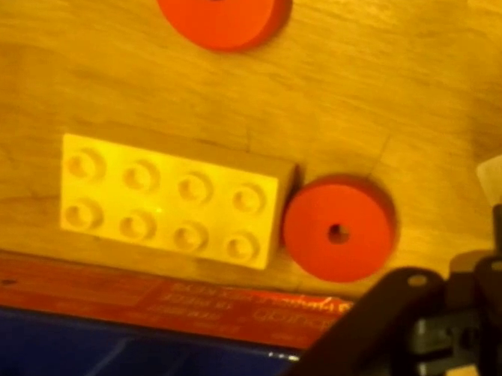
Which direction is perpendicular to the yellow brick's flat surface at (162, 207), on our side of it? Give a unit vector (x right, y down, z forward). (-0.34, 0.27, -0.90)
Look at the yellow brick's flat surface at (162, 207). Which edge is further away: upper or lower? the lower edge
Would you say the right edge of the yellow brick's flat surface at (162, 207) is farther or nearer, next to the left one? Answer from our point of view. nearer
